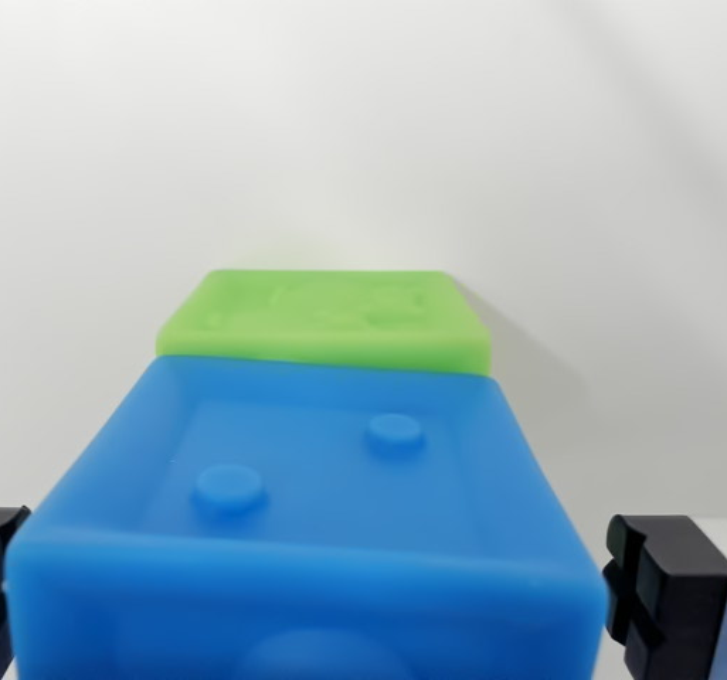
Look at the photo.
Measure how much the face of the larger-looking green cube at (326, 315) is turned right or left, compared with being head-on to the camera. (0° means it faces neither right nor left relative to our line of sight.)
Right by 1°.
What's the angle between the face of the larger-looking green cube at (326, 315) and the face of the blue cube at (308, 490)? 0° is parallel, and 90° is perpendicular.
3°.
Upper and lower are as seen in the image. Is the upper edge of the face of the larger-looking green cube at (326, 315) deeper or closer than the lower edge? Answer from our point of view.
Deeper.
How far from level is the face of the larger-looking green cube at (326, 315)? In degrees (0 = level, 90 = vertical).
87°.
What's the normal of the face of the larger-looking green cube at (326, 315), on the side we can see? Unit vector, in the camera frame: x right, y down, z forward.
(0.02, -0.95, -0.32)
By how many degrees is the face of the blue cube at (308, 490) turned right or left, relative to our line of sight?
Right by 6°.
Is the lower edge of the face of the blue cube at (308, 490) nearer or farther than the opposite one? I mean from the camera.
Nearer.
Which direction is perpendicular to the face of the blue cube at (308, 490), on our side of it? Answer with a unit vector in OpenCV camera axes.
(0.08, -0.94, -0.32)
